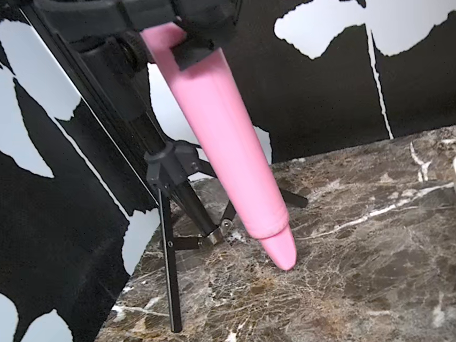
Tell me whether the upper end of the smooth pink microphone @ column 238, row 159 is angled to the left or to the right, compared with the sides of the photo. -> to the left
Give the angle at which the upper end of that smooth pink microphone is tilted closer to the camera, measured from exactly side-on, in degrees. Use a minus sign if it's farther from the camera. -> 22
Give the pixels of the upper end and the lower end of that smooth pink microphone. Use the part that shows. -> column 171, row 18 and column 290, row 268
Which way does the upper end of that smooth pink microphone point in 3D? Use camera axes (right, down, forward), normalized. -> (-0.42, -0.84, -0.35)
